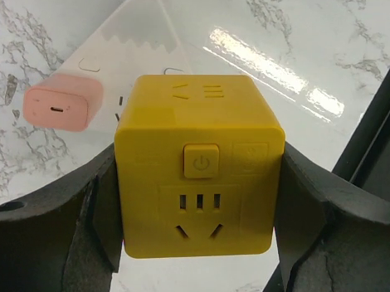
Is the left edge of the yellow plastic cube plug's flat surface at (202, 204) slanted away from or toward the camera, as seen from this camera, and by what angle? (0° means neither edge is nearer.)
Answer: 4 degrees toward
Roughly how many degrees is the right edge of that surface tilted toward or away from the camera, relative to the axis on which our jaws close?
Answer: 4 degrees away
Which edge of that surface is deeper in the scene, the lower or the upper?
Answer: lower
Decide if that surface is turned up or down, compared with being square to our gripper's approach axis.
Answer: up
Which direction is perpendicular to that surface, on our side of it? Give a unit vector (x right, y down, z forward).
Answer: (0.04, 0.43, -0.90)
